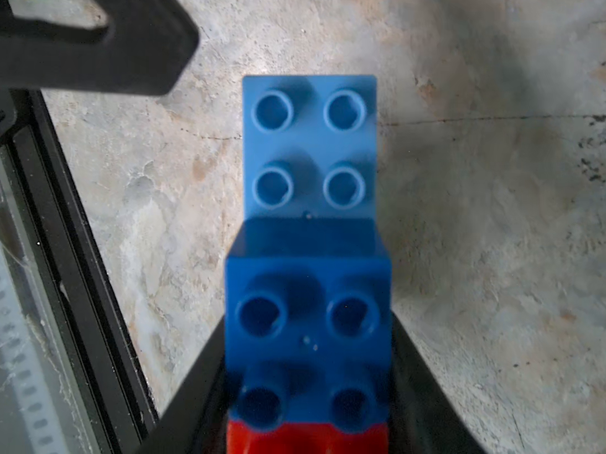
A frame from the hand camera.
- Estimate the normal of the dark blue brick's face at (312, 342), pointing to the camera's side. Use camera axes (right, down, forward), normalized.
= (-0.04, 0.28, -0.96)
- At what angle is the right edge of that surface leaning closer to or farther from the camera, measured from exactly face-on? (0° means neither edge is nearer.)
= 1° closer to the camera.
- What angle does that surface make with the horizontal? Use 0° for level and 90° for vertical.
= 19°.
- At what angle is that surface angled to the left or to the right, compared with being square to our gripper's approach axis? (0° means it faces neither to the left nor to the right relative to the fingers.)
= 3° to the left.
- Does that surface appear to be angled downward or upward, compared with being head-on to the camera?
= Downward.
